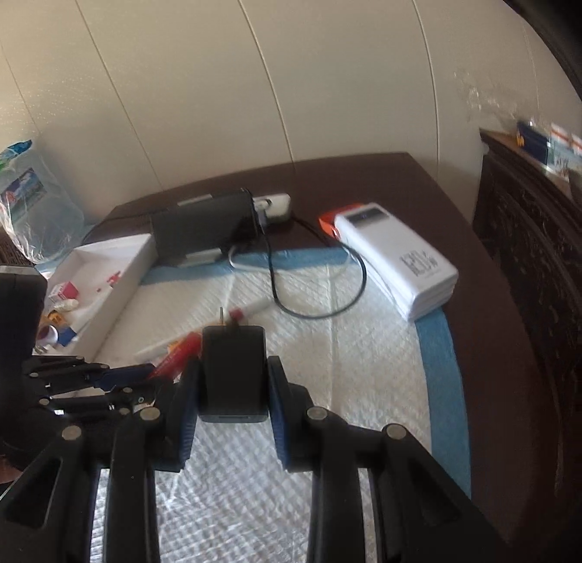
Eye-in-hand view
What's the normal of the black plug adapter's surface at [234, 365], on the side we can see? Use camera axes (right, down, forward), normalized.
x=0.26, y=-0.56, z=-0.79

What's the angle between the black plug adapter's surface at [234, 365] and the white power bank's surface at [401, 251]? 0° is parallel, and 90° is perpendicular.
27°

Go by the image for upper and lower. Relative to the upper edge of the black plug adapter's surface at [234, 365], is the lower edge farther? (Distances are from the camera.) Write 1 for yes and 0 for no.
0

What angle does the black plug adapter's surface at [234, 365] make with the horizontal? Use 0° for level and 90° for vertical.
27°

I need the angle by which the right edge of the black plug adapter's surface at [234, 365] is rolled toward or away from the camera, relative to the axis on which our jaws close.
Away from the camera by 5°

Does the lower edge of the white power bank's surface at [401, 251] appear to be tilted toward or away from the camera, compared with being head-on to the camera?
Toward the camera

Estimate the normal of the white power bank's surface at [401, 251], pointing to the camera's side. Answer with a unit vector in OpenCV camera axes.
x=-0.17, y=-0.70, z=-0.69

